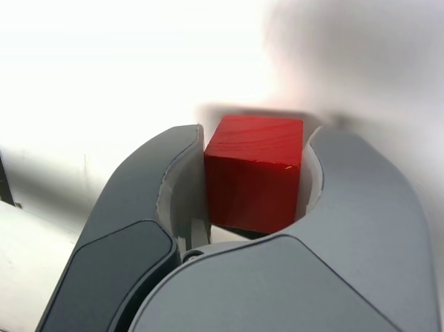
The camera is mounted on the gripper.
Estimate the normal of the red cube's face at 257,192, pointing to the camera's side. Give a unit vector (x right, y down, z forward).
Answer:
[-0.22, 0.50, -0.84]
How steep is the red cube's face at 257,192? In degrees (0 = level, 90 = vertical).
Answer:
5 degrees
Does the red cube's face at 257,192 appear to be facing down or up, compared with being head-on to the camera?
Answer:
Down
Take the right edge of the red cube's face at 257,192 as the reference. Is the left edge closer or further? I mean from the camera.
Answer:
Further
